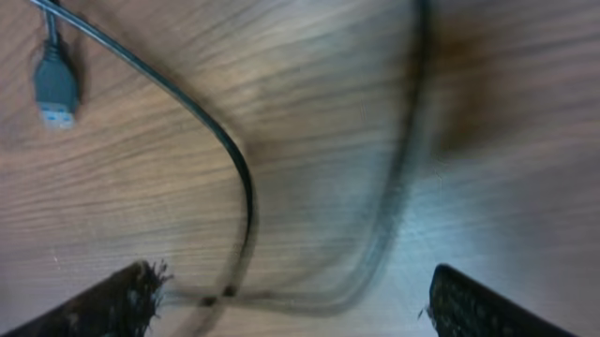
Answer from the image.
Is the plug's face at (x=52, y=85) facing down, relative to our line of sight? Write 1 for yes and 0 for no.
1
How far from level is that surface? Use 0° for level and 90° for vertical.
10 degrees.
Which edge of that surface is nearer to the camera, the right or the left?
The right edge.
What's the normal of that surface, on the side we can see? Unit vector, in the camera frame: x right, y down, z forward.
[-0.11, 0.41, -0.90]
